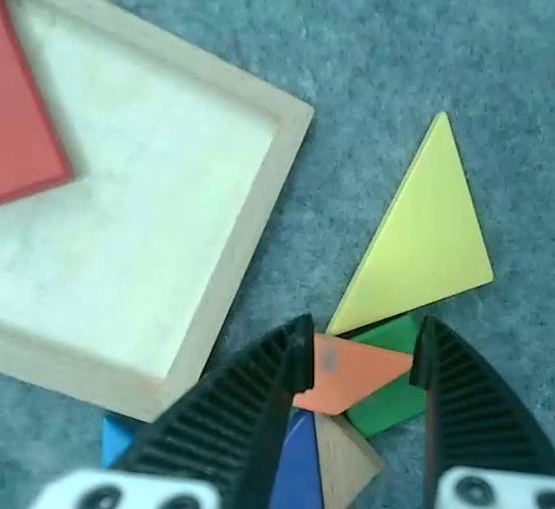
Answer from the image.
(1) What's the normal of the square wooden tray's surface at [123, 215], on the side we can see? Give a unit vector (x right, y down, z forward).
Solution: [0.09, -0.02, -1.00]
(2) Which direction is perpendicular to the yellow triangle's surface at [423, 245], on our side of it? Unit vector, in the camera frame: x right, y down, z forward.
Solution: [0.08, -0.03, -1.00]
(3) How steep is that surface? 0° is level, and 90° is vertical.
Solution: 1 degree
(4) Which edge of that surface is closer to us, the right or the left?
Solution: left
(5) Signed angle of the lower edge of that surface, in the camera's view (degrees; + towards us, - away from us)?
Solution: 3
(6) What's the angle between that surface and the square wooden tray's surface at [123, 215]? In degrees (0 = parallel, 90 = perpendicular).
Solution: 1 degree
